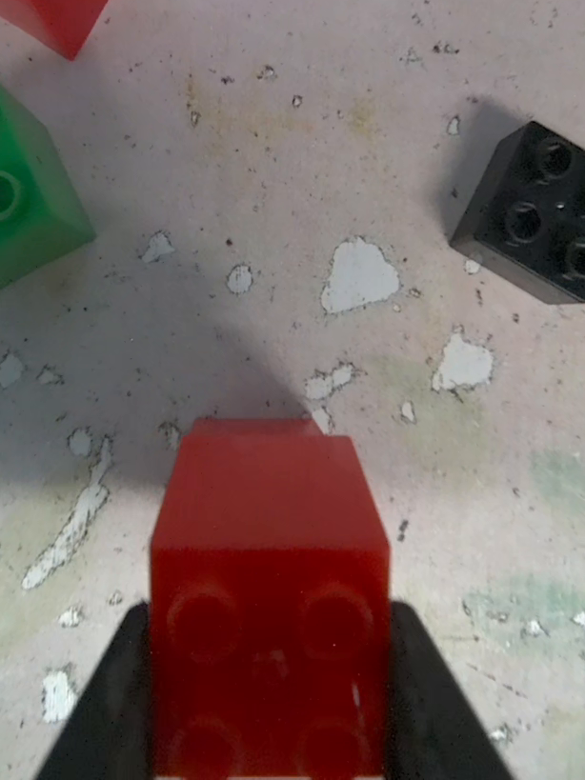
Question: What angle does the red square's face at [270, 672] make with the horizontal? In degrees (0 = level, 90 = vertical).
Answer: 3°.

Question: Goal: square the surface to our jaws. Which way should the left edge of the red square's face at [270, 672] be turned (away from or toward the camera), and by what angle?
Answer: 0°.

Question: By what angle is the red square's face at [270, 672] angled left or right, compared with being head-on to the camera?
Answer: 1° right.

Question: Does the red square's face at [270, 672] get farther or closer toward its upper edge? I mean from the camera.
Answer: Closer.

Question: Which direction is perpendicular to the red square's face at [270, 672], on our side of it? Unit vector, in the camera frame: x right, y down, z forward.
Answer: [0.04, 0.18, -0.98]

